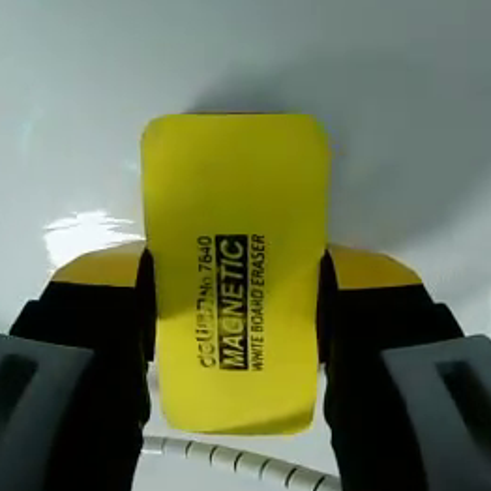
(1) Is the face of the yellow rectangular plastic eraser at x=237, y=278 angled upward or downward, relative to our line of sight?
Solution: Downward
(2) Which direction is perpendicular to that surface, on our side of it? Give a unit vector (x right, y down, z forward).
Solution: x=0.01, y=0.30, z=-0.95
